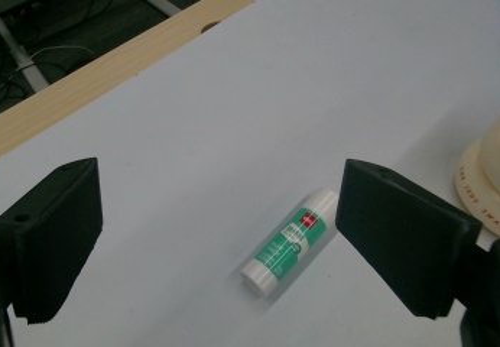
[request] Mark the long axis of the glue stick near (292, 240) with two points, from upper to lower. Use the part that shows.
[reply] (334, 192) and (251, 287)
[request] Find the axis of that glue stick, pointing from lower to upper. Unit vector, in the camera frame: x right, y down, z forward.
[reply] [0.65, -0.63, 0.43]
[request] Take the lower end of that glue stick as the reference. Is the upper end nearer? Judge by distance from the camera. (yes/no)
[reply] no
